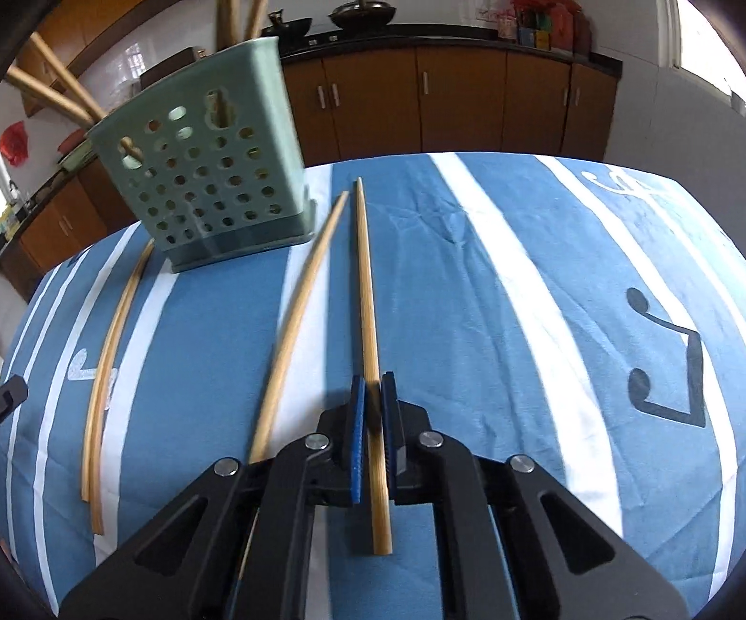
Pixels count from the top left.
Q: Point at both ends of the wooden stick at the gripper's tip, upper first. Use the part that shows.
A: (359, 177) and (383, 555)
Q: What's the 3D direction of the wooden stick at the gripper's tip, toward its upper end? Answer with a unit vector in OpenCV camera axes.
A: [-0.06, -0.78, 0.62]
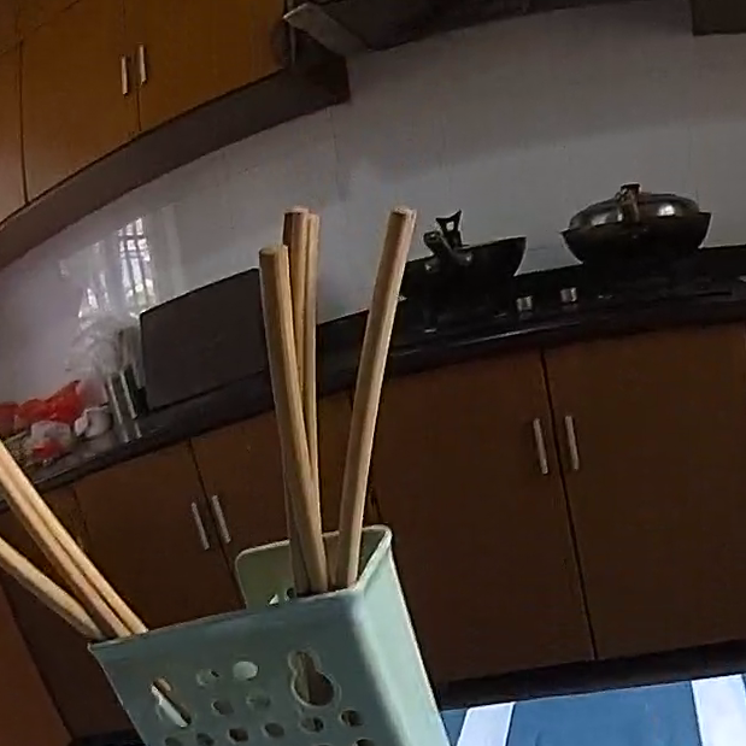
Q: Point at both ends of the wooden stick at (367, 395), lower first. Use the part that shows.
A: (346, 586) and (404, 207)
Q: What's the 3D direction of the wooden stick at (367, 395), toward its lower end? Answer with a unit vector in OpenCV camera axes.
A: [-0.12, 0.95, 0.29]
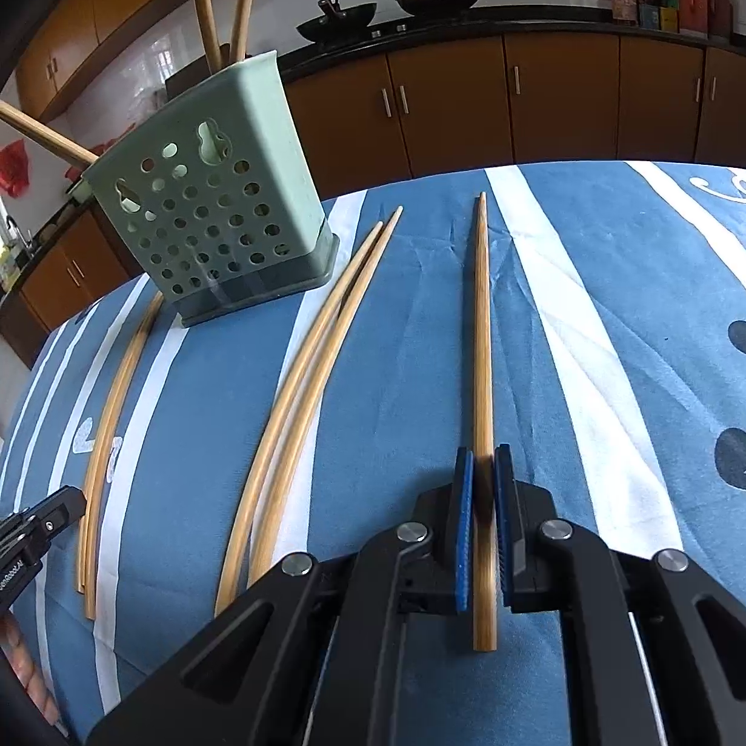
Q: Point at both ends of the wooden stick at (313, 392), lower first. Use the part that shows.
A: (254, 586) and (402, 207)
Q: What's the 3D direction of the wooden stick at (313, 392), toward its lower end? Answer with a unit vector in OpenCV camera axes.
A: [-0.27, 0.81, -0.52]
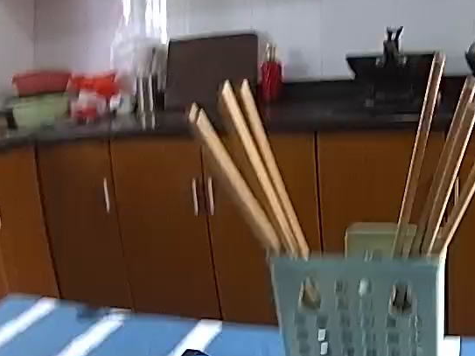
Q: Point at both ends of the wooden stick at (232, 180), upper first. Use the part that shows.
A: (189, 106) and (278, 253)
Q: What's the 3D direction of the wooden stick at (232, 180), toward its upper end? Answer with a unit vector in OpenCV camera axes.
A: [-0.49, -0.79, -0.36]
